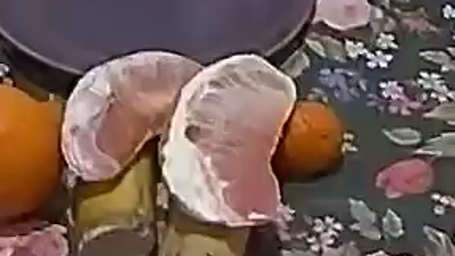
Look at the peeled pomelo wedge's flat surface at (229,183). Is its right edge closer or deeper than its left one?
Deeper

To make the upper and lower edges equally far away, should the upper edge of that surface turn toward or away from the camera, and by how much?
Turn it 37° toward the camera

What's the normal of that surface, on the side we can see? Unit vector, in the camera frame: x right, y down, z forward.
(0.33, -0.61, -0.73)

